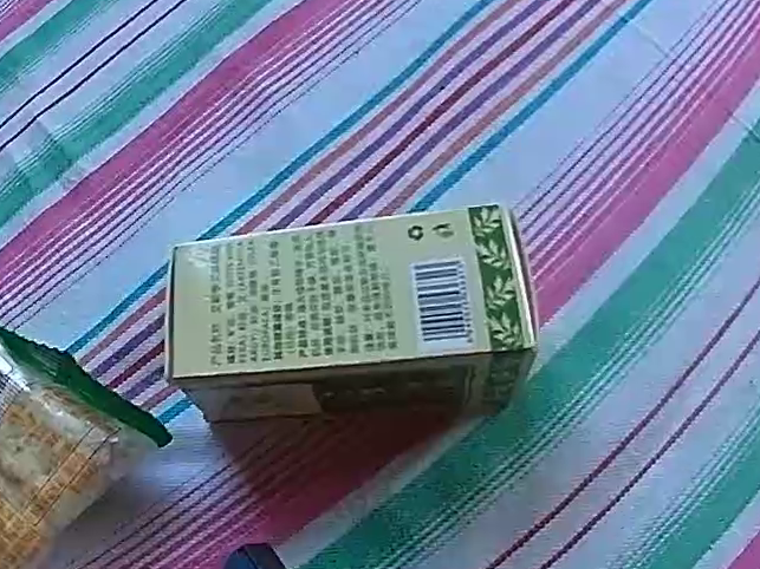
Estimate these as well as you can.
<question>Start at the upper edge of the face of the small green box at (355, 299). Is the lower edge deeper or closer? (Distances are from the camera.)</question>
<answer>closer</answer>
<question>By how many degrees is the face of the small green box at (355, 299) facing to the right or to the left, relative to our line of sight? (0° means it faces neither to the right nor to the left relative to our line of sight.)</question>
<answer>6° left</answer>
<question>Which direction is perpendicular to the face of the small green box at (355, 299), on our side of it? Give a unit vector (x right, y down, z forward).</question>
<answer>x=-0.07, y=-0.41, z=-0.91</answer>
